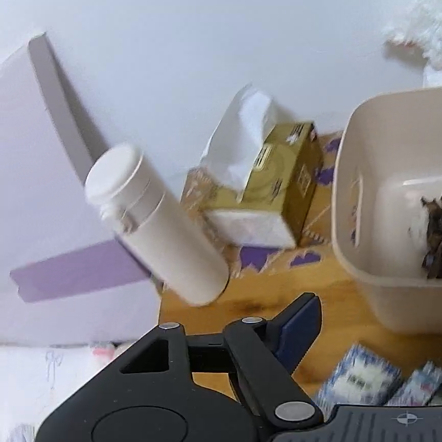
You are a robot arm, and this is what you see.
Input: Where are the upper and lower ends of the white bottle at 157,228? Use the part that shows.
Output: 100,157 and 220,294
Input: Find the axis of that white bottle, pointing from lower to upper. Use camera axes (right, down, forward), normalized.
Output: [-0.44, -0.58, -0.68]
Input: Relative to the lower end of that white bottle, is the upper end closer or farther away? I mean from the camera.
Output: Closer.
